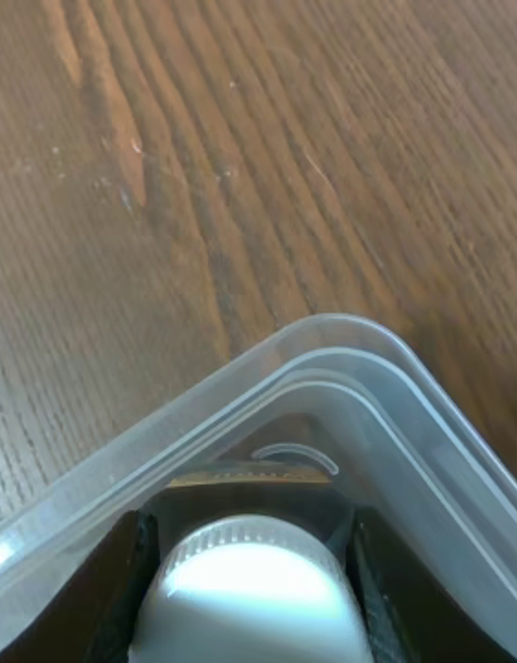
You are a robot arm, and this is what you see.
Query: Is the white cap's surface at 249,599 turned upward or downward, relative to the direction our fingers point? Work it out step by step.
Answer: Normal (right, down, forward): x=0.01, y=-0.05, z=-1.00
Fingers: x=-0.03, y=-0.44, z=0.90
Result: Up
